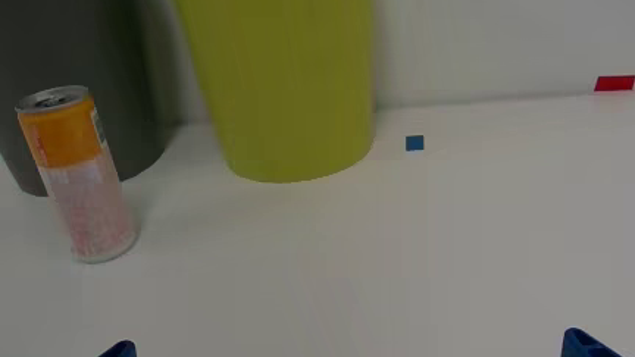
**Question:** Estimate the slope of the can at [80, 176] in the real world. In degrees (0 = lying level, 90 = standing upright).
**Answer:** 87 degrees

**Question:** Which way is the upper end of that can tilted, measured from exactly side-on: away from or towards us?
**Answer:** Towards us

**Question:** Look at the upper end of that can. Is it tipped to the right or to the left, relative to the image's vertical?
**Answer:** To the left

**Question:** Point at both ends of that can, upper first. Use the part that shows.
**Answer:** [45, 90] and [114, 258]

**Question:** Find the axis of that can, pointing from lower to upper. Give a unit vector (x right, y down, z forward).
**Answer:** (-0.16, -0.86, -0.48)

